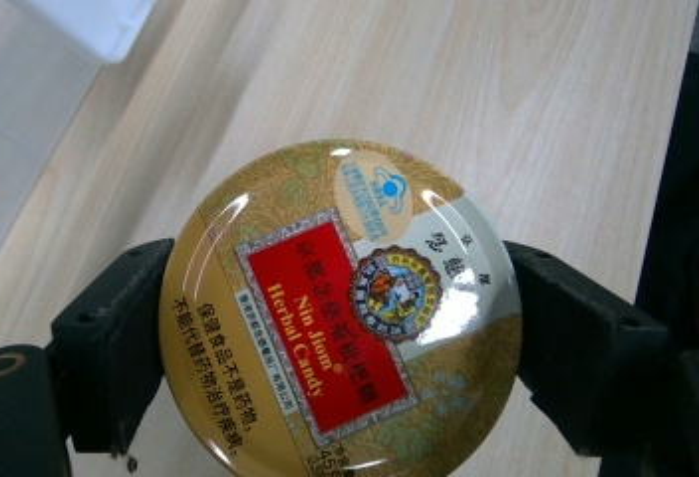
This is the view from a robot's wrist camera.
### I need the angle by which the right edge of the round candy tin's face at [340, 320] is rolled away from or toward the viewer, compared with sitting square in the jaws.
0°.

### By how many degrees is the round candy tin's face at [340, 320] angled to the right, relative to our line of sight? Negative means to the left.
6

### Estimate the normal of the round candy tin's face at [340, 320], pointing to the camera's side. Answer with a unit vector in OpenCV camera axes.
x=0.12, y=-0.10, z=-0.99

